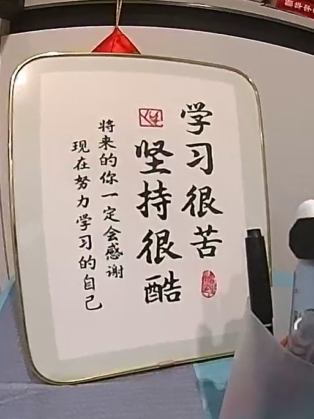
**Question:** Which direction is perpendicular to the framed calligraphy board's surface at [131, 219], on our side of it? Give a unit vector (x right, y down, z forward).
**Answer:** (0.32, -0.14, -0.94)

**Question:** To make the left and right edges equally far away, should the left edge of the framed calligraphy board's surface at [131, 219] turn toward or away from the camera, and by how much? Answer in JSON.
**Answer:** {"turn": "away", "degrees": 15}

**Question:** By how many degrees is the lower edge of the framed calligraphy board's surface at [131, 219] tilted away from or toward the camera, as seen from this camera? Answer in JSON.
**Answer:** {"direction": "toward", "degrees": 7}

